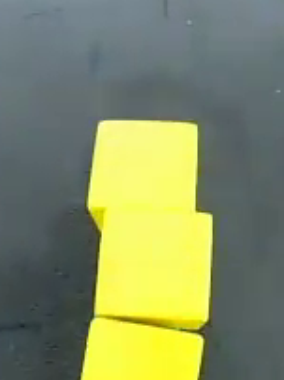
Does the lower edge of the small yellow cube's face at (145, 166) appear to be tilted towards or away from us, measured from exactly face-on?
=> towards
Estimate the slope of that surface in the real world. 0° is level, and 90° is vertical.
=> 2°
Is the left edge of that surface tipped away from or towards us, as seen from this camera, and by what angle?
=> 3° away
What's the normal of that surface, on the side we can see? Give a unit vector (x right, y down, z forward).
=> x=-0.05, y=-0.40, z=-0.92
